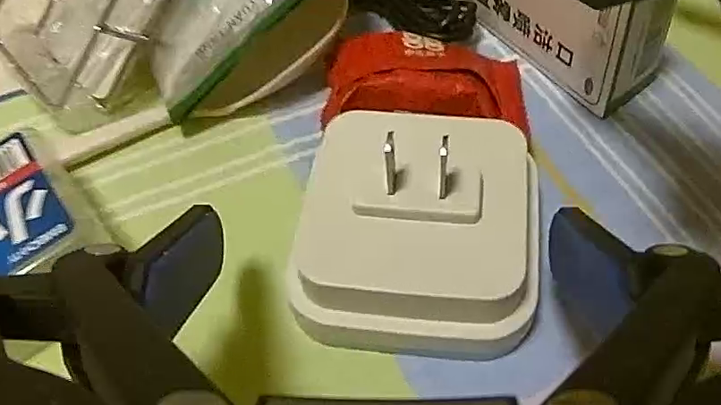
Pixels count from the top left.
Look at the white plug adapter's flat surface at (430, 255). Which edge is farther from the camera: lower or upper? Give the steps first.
Normal (right, down, forward): [-0.06, -0.51, -0.86]
Result: the upper edge
